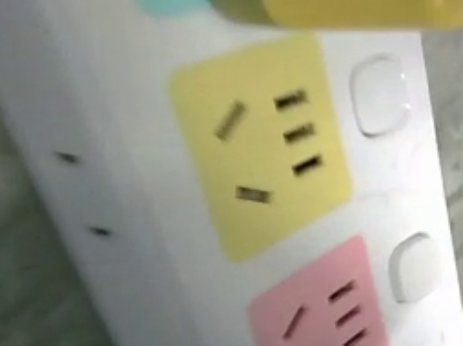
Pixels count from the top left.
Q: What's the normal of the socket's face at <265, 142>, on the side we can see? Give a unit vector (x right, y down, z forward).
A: [0.60, 0.10, -0.79]
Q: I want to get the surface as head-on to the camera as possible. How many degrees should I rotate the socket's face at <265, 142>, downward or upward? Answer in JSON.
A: {"turn": "up", "degrees": 6}
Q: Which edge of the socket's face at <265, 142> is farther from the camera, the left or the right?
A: Right.
